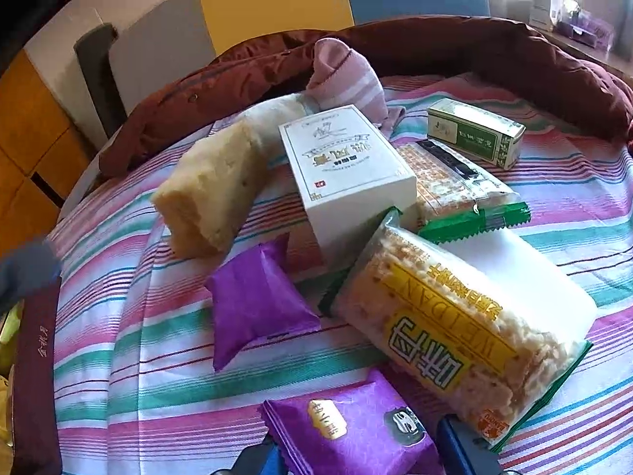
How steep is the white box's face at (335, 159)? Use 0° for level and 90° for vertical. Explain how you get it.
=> Normal (right, down, forward): (-0.26, -0.64, -0.72)
Up: (-0.26, -0.64, -0.72)
Result: 0 deg.
